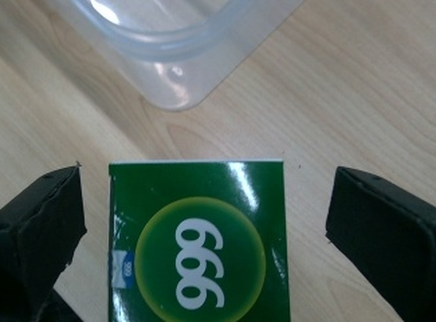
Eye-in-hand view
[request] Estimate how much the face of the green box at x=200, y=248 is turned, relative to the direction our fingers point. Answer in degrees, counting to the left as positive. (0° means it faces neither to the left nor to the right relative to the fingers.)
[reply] 3
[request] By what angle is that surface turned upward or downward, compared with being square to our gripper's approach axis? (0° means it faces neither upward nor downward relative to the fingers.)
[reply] 23° upward
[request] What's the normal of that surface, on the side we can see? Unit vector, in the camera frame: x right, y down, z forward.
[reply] [0.09, -0.08, -0.99]
